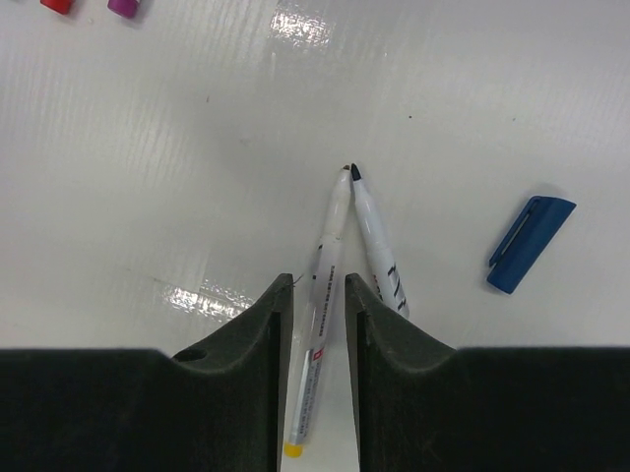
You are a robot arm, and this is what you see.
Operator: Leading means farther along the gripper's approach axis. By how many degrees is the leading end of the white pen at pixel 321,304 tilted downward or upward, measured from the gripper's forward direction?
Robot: 46° up
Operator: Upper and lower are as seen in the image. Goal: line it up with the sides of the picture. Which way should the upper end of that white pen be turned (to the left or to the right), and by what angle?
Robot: Turn it 9° left
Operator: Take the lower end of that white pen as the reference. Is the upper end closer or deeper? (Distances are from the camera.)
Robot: Closer
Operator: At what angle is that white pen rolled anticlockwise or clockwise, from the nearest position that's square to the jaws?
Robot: 13° clockwise
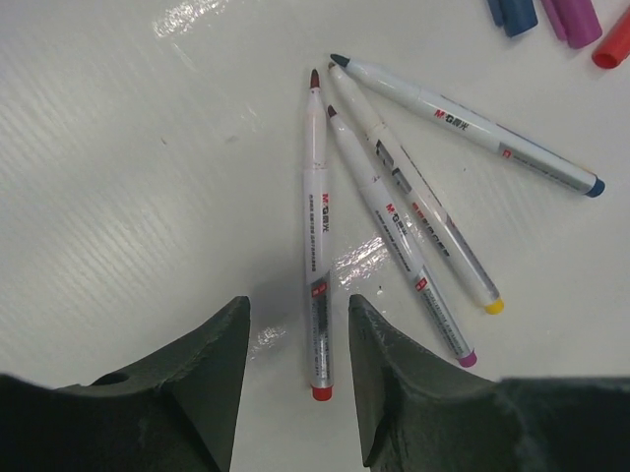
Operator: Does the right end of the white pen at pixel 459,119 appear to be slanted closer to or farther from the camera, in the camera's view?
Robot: Farther
